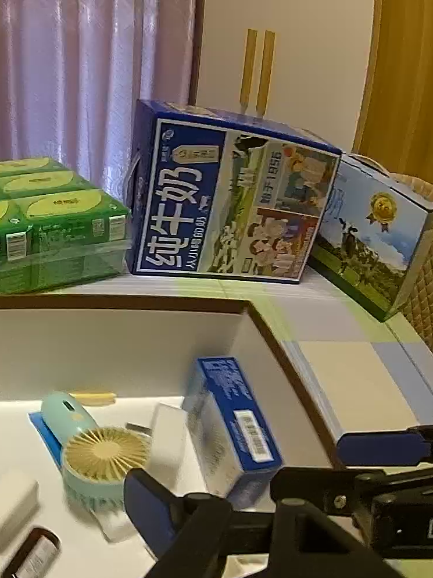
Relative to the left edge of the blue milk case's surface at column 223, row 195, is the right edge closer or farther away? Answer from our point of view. Farther away.
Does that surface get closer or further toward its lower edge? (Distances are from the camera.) Further.
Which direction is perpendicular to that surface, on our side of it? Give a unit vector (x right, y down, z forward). (0.34, 0.58, -0.74)
